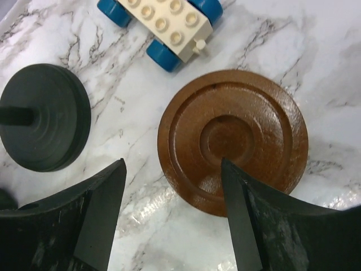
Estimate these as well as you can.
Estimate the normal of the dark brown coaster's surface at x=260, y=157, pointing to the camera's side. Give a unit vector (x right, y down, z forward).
[-0.32, 0.03, -0.95]
